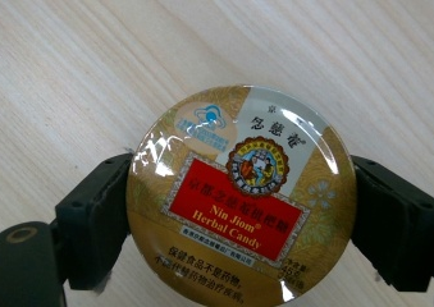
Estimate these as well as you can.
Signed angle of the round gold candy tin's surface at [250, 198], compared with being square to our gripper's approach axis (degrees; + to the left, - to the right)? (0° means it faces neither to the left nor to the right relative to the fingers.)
3
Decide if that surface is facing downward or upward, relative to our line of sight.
Down.
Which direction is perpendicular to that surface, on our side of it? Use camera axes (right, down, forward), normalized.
(-0.02, 0.08, -1.00)
